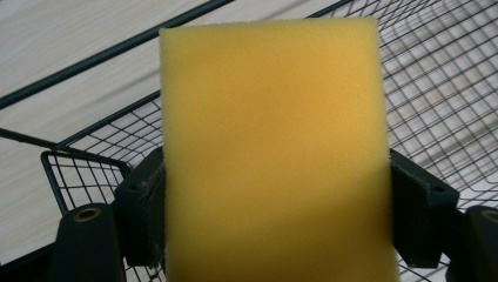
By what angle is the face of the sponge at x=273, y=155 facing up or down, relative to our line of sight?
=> 4° down
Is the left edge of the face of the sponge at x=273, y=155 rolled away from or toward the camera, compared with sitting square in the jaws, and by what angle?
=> 0°
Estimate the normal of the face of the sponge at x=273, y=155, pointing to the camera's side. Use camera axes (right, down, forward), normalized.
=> (0.01, 0.01, -1.00)
